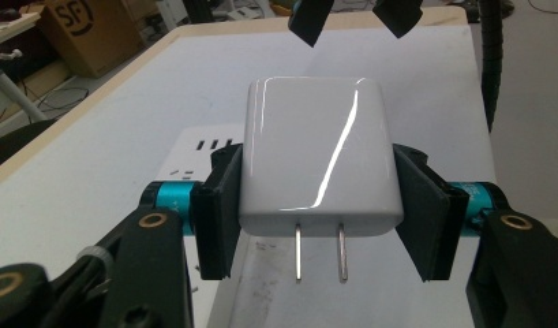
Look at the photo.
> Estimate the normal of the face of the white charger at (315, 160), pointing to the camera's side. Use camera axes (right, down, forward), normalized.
x=-0.02, y=-0.44, z=-0.90
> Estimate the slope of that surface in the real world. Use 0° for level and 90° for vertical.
22°
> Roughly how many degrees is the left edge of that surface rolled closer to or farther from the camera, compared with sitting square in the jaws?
1° closer to the camera
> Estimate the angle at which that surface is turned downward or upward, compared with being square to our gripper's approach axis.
43° upward
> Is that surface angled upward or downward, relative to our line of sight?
Upward
